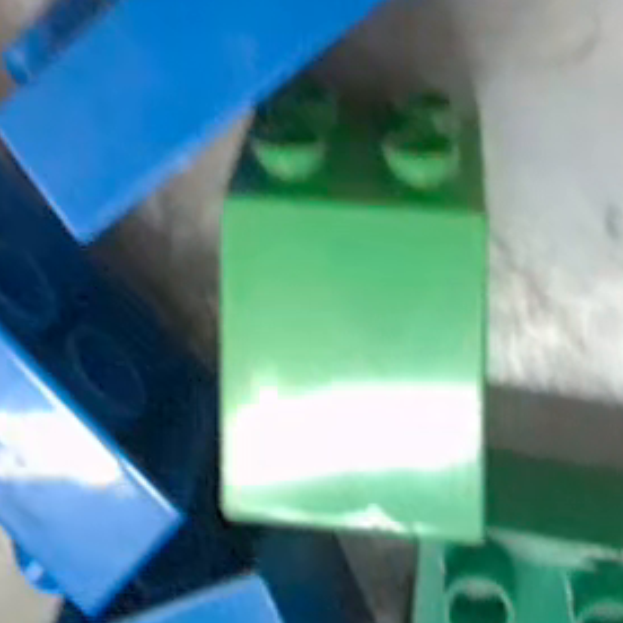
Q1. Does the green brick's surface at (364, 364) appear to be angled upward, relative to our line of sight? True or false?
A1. false

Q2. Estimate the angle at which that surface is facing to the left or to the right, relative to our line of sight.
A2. 4 deg left

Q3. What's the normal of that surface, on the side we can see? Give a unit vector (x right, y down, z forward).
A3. [-0.09, 0.41, -0.91]

